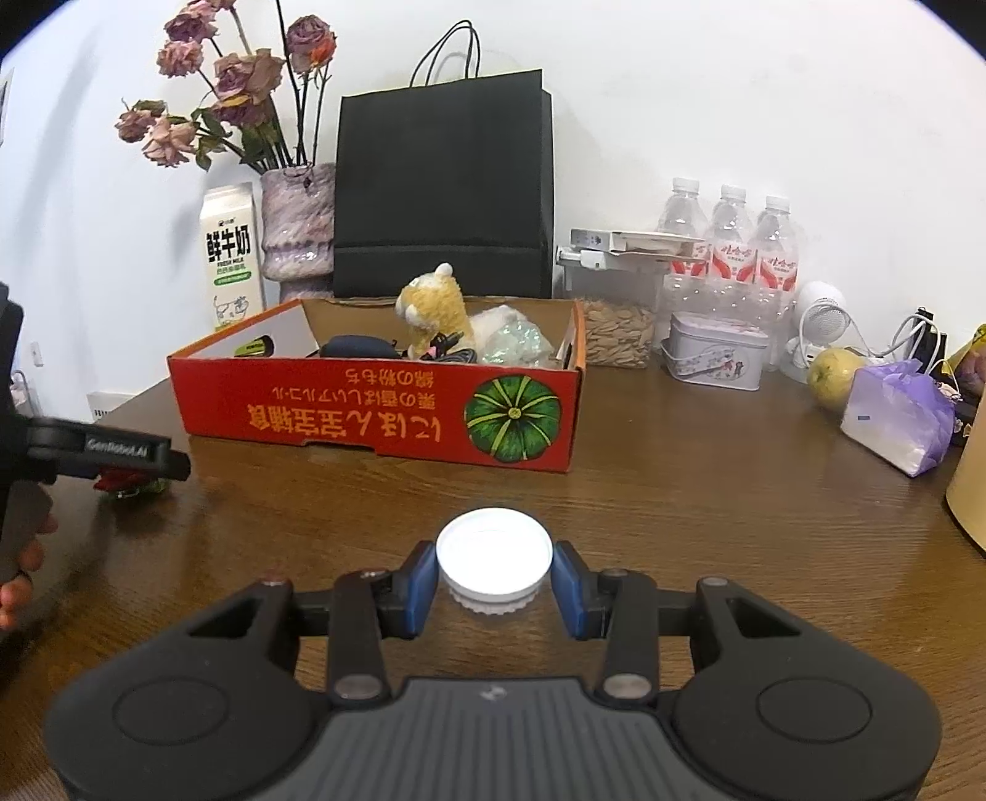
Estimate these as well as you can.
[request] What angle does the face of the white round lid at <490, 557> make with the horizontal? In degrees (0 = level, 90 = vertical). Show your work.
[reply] Normal (right, down, forward): [-0.02, -0.86, -0.50]
Up: [0.01, -0.92, -0.39]
Result: 7°
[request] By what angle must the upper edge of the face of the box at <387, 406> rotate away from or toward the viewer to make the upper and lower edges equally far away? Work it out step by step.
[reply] Normal (right, down, forward): [-0.16, 0.43, -0.89]
Result: turn it away from the viewer by 29°
